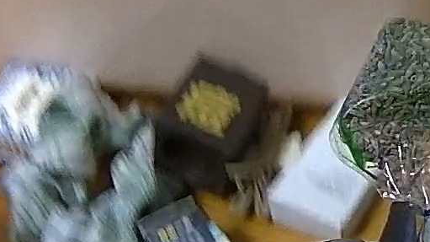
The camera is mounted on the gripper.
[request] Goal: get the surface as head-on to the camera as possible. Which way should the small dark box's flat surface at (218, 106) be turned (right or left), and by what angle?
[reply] turn it 9 degrees left
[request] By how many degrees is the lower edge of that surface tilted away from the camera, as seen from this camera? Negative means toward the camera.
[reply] -42
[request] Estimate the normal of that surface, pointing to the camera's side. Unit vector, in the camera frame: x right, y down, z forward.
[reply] [0.11, -0.65, -0.75]
